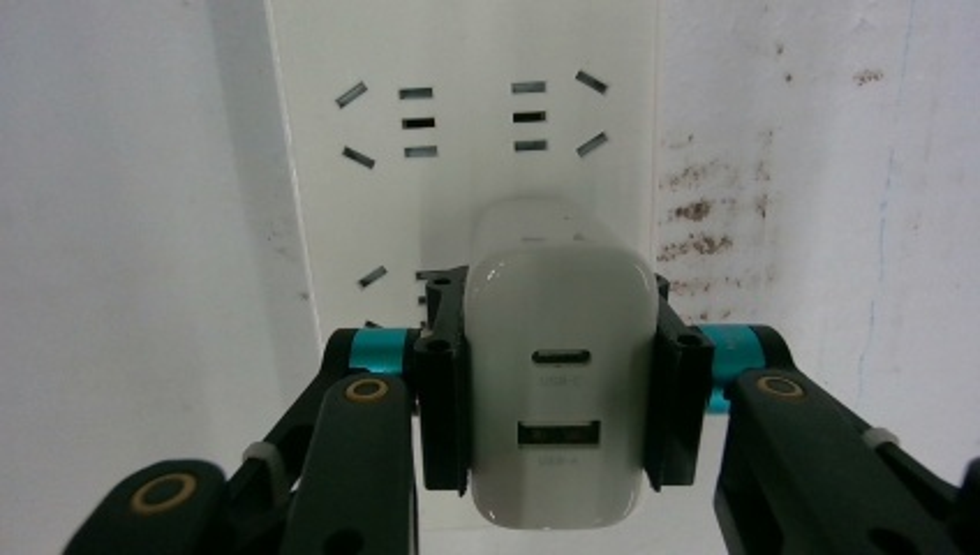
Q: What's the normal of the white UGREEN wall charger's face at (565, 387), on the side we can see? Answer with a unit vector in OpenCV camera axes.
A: x=0.01, y=0.27, z=-0.96
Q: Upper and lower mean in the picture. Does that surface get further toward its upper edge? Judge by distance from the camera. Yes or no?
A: no
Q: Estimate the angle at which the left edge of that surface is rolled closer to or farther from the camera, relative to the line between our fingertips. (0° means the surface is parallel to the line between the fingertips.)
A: 0 degrees
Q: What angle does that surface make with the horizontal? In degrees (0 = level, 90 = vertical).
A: 2 degrees
